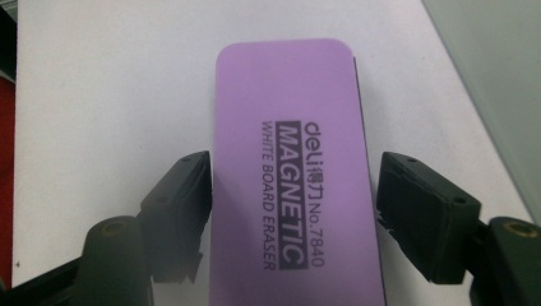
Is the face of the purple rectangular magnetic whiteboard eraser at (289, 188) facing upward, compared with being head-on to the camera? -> yep
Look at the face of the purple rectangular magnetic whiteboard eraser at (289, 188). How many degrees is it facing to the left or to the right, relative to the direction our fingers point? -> left by 4°
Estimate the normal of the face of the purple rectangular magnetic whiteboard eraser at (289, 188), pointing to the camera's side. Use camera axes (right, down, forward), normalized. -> x=-0.05, y=-0.28, z=-0.96
